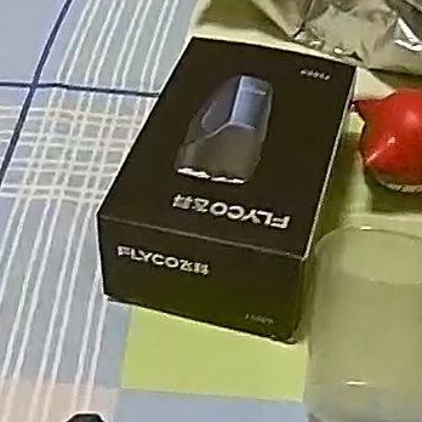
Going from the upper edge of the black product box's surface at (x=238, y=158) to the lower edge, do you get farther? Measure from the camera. no
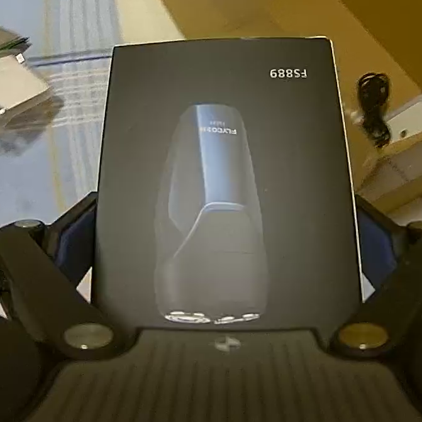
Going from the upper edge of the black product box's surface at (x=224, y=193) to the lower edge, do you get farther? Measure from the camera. no
